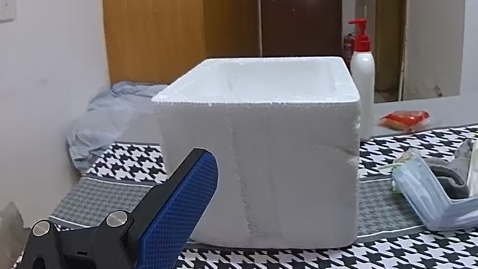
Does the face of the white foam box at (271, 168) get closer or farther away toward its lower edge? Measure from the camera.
Farther away

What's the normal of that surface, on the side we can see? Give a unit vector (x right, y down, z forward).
[-0.19, 0.43, -0.88]

